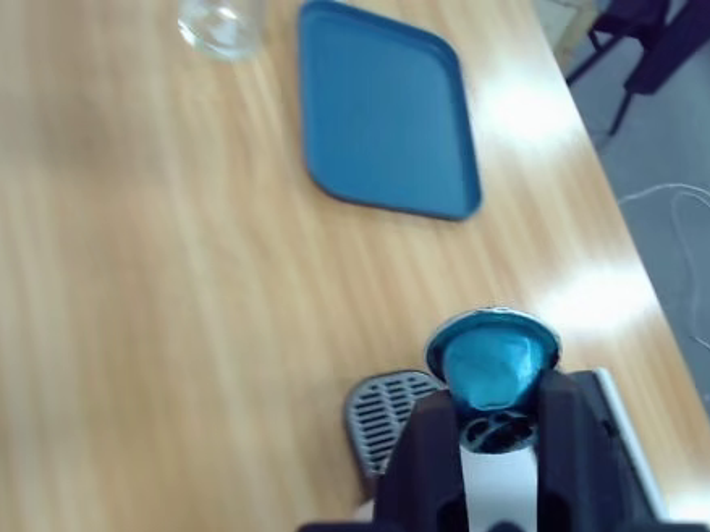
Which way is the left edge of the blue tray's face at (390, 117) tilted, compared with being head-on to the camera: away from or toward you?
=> toward
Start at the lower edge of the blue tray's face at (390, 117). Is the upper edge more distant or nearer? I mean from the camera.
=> more distant
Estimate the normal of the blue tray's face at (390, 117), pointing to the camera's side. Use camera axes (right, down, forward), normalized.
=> x=0.21, y=-0.53, z=-0.82
